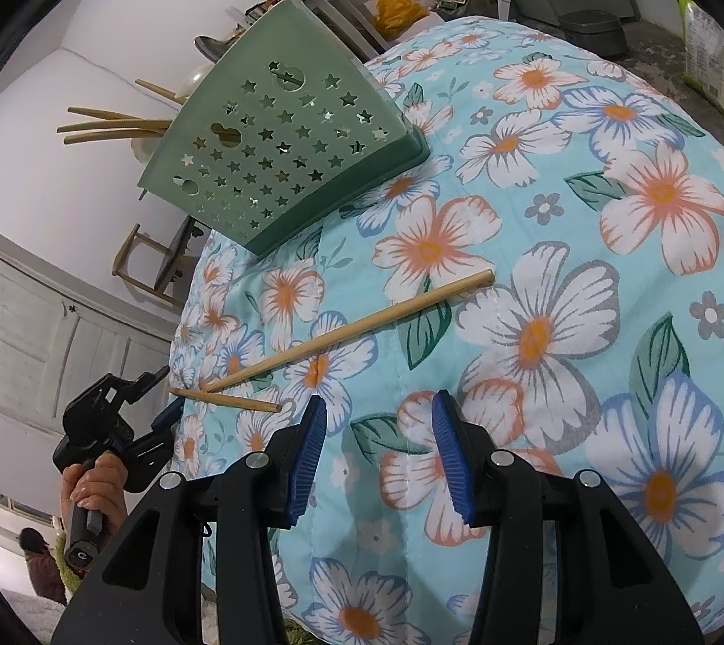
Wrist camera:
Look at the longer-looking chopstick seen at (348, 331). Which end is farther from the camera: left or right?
Left.
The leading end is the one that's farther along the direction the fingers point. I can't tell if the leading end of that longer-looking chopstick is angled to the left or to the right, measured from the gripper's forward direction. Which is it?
Left.
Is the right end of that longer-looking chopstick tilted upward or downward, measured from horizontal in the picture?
Up.
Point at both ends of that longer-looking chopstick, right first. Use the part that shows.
(493, 273) and (205, 390)
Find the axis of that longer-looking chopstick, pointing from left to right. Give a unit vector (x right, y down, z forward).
x=0.79, y=-0.33, z=-0.51
